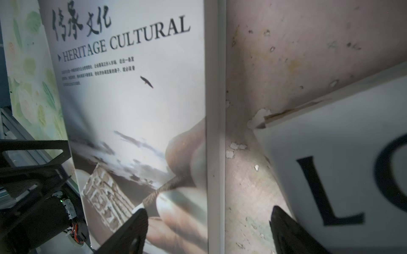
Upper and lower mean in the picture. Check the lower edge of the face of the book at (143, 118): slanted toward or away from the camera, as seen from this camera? Away from the camera
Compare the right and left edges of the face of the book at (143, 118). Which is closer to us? The right edge
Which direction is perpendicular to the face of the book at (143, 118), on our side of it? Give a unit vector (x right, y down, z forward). [-0.43, 0.18, -0.88]
